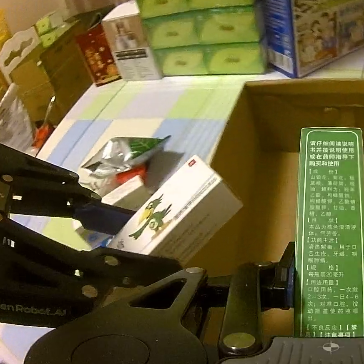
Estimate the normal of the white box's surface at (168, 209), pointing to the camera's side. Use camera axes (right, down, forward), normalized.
[-0.58, -0.58, -0.58]
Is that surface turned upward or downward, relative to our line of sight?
Upward
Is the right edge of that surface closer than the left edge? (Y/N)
Y
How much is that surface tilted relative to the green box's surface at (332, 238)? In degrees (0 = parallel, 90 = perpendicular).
18°
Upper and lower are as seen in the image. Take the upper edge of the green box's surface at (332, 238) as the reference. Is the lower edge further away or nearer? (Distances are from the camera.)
Nearer
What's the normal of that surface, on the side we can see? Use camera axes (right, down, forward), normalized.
[-0.40, -0.44, -0.80]
